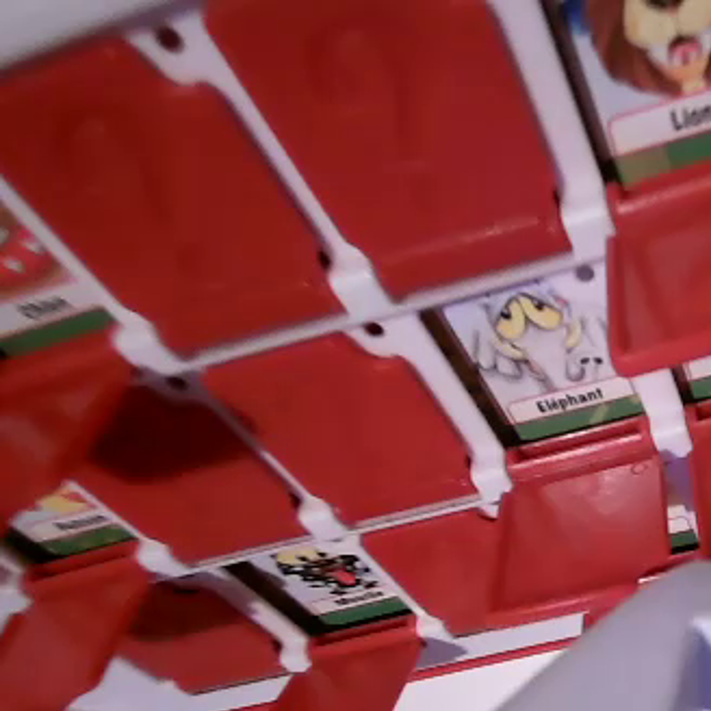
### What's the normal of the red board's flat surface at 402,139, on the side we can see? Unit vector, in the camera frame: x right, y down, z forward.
x=-0.17, y=0.58, z=-0.80

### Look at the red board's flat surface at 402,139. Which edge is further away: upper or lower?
Lower

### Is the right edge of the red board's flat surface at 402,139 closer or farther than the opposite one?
Closer

